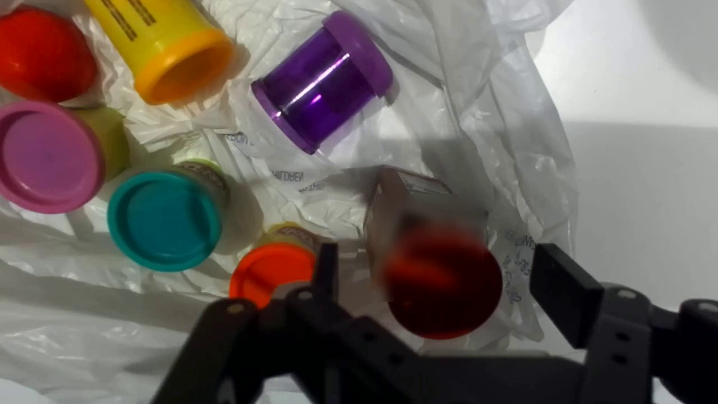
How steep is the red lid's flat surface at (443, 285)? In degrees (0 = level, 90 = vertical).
4 degrees
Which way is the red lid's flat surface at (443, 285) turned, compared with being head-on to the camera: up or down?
down
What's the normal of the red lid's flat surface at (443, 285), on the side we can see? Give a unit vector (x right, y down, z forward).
(0.02, 0.28, -0.96)
